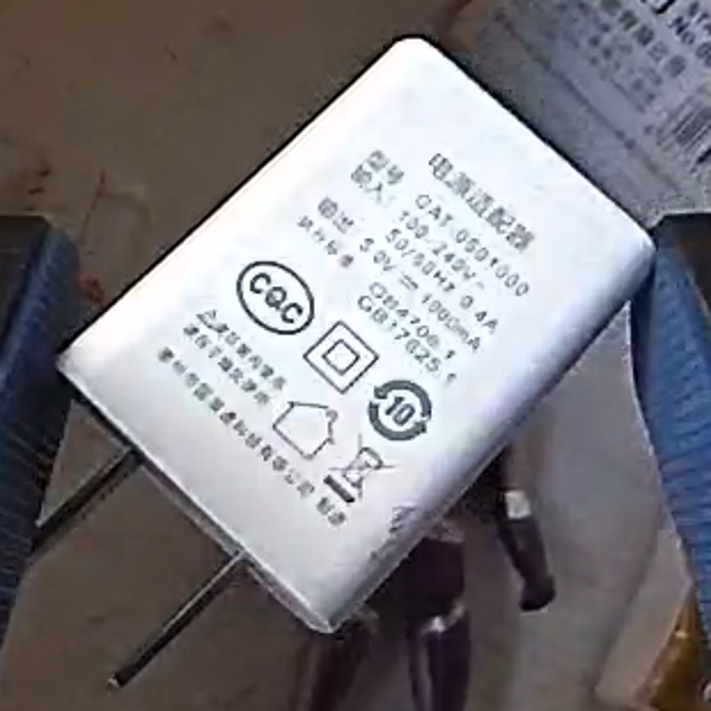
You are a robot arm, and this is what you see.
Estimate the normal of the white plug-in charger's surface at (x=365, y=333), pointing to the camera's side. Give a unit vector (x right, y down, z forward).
(0.10, -0.23, -0.97)
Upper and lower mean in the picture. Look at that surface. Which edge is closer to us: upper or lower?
lower
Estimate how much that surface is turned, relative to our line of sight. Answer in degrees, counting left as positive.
-6
